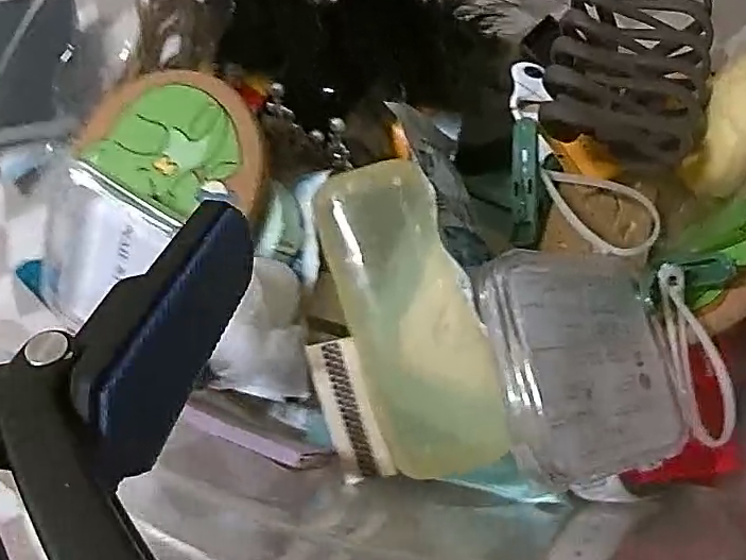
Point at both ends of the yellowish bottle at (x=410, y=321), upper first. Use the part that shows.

(x=368, y=165) and (x=459, y=473)

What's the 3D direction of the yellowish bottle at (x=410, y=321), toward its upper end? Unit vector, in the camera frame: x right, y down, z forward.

x=-0.24, y=-0.96, z=0.12

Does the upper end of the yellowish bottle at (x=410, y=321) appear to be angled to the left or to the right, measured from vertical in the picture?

Left

